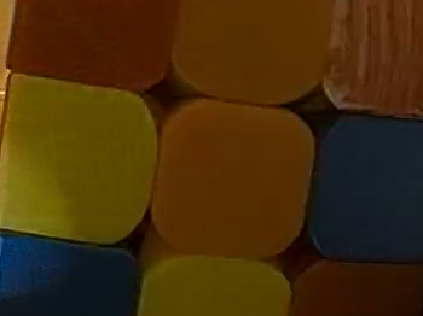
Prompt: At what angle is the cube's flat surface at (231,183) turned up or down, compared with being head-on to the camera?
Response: 13 degrees down

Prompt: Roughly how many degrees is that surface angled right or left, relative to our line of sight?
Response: 9 degrees right

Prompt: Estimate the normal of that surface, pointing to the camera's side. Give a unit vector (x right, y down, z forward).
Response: [0.13, 0.19, -0.97]

